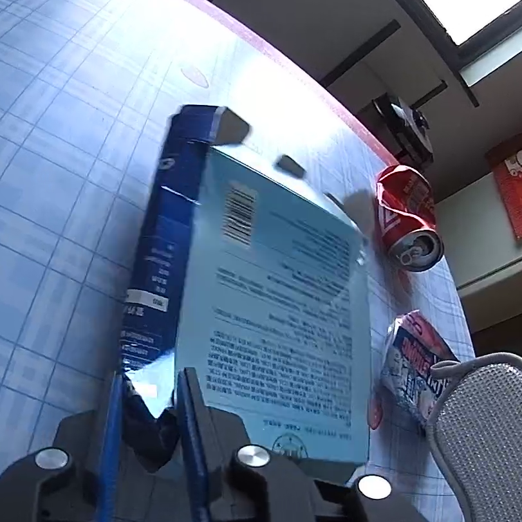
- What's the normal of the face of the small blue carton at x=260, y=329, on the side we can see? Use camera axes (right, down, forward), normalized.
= (0.59, -0.43, -0.68)
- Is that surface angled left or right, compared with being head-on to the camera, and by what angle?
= 39° right.
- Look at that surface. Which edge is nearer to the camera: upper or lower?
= Lower.
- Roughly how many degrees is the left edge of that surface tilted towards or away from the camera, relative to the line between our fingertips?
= 21° towards.
